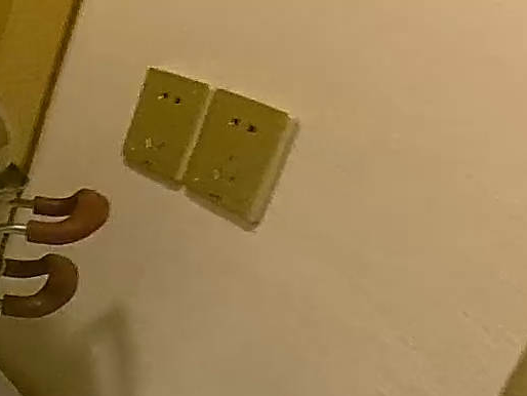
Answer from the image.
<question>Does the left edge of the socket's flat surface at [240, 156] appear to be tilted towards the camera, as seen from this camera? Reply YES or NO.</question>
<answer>NO</answer>
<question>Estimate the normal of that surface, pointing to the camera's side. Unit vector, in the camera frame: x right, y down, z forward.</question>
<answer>(-0.64, -0.24, -0.73)</answer>
